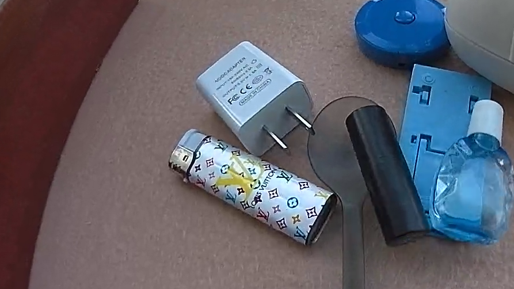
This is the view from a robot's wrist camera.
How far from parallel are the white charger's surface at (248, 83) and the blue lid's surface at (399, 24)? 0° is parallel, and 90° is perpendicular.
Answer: 2 deg
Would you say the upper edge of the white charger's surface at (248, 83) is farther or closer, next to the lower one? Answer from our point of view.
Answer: Farther
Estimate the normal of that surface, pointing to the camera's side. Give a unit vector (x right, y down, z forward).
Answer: [-0.39, -0.47, -0.79]
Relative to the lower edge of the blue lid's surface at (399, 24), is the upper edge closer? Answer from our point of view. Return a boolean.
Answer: False
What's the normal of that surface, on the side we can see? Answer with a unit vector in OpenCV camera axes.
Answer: [-0.37, -0.44, -0.82]
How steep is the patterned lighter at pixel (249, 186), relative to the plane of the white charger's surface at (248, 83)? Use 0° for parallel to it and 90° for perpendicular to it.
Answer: 1 deg
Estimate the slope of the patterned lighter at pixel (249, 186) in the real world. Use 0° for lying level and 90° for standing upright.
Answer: 0 deg
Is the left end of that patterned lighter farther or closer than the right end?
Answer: Farther
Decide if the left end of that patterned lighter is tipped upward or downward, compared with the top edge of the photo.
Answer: Up
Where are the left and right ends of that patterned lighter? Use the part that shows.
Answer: (176, 145) and (323, 227)
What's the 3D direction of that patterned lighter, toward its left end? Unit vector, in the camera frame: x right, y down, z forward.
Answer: [-0.75, -0.37, 0.55]
